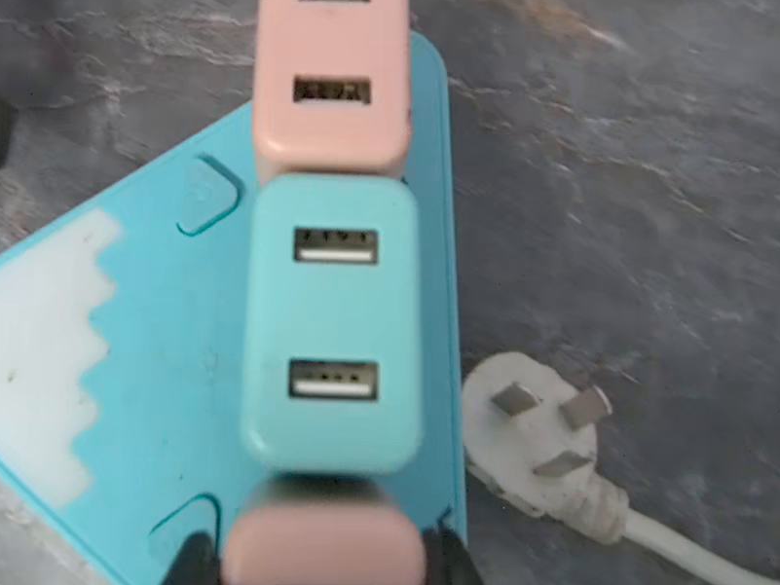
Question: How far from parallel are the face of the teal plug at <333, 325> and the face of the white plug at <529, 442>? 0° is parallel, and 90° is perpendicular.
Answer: 8°

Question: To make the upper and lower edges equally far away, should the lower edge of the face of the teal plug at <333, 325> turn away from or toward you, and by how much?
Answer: turn it 7° away from me

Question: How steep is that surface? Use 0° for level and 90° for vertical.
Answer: 10°

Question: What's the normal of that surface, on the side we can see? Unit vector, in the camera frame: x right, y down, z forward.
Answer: (0.17, -0.17, -0.97)

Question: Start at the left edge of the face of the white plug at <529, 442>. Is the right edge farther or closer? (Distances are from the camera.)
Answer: farther

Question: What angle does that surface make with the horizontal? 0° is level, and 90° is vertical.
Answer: 2°

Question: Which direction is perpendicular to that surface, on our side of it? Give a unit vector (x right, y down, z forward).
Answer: (0.09, -0.07, -0.99)

